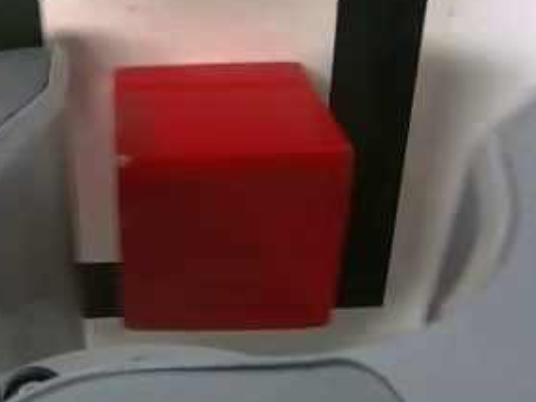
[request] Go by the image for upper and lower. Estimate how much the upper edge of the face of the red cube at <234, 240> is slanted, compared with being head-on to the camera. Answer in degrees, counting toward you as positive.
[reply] 34
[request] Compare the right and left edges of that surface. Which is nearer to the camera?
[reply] the left edge
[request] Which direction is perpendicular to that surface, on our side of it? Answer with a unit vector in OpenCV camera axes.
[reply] (0.16, 0.51, -0.84)
